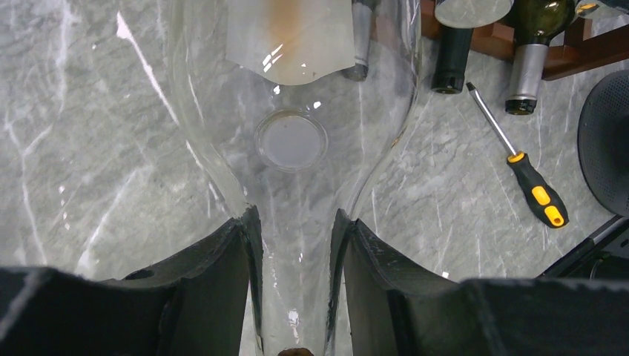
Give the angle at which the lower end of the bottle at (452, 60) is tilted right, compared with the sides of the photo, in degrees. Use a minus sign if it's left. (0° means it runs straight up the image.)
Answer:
-9
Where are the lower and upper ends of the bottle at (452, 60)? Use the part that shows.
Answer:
(446, 93) and (457, 24)
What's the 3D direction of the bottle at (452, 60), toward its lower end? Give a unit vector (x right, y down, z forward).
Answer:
x=-0.13, y=0.99, z=0.08
